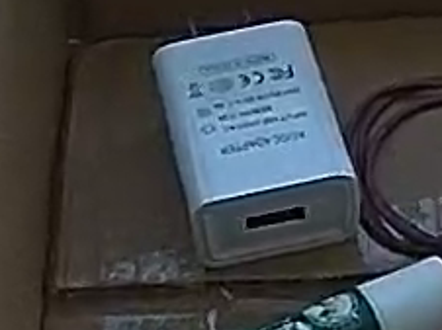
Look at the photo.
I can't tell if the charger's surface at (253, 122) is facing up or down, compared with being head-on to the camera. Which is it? Up
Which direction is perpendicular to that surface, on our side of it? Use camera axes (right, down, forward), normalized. x=-0.08, y=-0.62, z=-0.78
